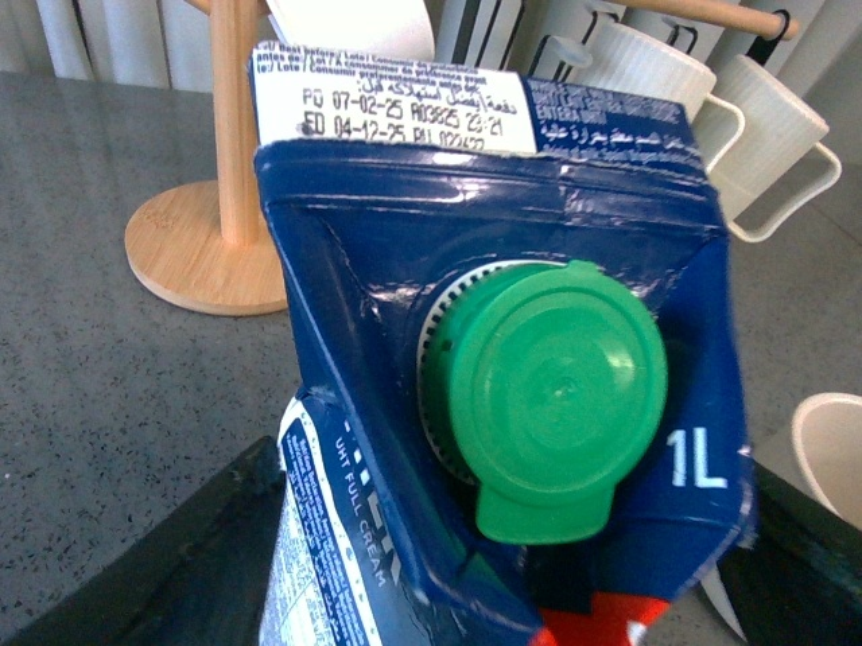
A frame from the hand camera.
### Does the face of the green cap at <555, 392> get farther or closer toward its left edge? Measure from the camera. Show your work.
Normal (right, down, forward): (0.25, 0.05, -0.97)
Result: closer

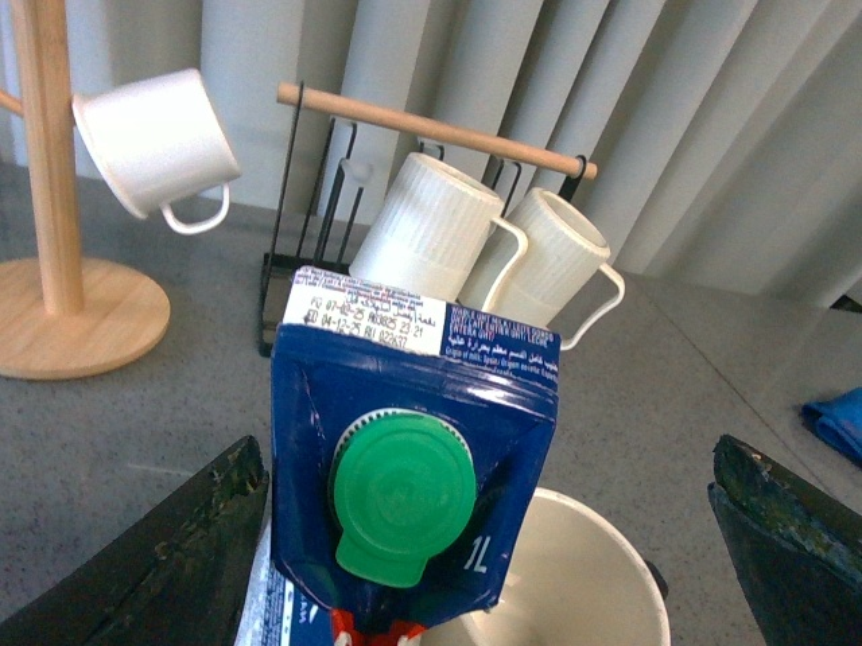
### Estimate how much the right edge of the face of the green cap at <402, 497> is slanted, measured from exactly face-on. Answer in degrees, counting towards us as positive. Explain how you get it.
Normal (right, down, forward): (0.08, 0.13, -0.99)
Result: -2

